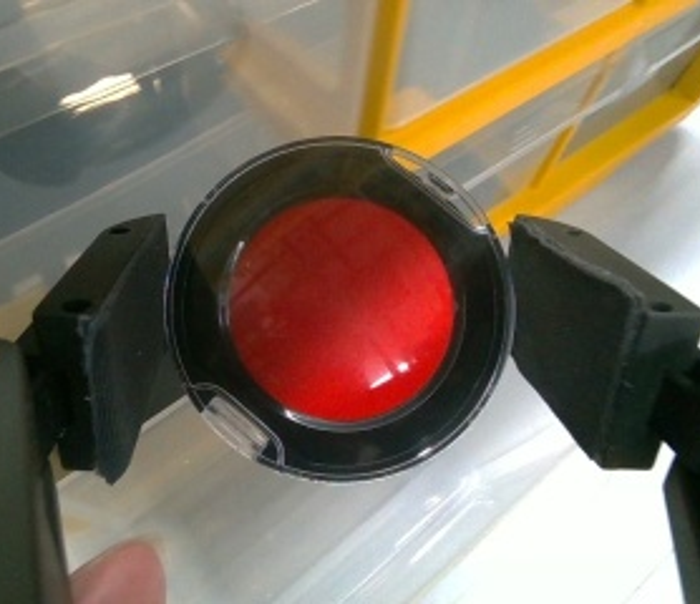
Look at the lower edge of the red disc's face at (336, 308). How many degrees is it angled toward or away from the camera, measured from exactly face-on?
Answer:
toward the camera by 8°
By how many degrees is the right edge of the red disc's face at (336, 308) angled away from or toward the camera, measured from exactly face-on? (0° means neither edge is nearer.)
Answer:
away from the camera by 6°
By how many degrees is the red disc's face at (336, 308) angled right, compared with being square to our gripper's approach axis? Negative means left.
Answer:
3
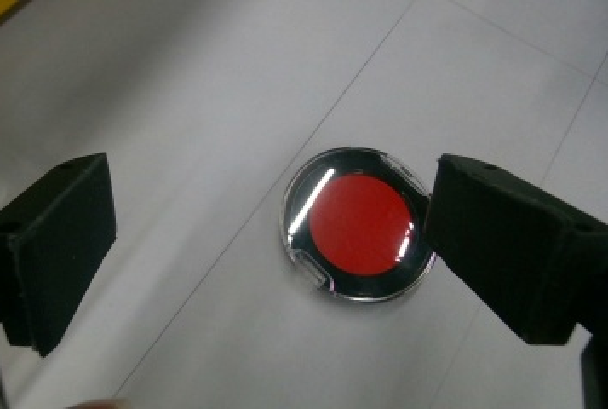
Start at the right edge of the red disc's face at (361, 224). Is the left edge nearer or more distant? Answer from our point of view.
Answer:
nearer
